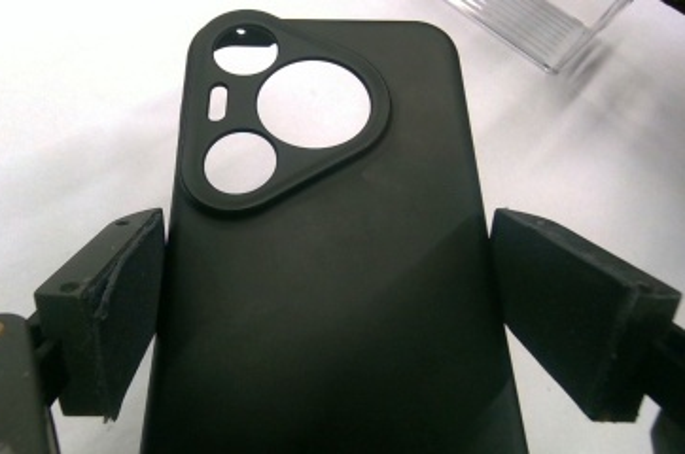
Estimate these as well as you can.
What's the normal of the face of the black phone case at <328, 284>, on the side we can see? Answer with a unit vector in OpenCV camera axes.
(0.10, -0.31, -0.95)
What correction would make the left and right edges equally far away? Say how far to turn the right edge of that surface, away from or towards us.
Turn it towards us by 4°
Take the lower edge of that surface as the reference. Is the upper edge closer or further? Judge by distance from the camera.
Further
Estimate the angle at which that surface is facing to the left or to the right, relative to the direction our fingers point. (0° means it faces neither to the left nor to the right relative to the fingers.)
To the left by 2°
